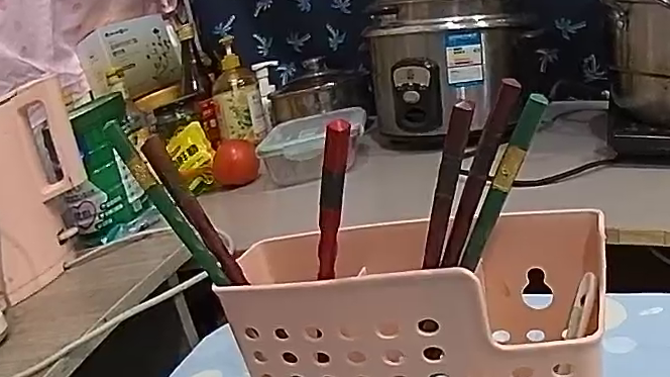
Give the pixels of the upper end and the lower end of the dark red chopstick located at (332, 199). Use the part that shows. (340, 118) and (325, 280)
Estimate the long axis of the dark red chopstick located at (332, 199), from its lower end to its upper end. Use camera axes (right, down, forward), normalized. [0.05, -0.75, -0.65]
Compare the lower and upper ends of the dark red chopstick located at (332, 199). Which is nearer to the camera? upper
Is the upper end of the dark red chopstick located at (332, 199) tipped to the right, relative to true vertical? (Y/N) Y
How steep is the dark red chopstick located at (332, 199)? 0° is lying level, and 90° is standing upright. 60°
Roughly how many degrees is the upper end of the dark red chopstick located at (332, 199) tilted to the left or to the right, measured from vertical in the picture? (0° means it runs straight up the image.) right by 5°
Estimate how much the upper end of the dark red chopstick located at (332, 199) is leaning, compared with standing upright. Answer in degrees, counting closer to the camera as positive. 28
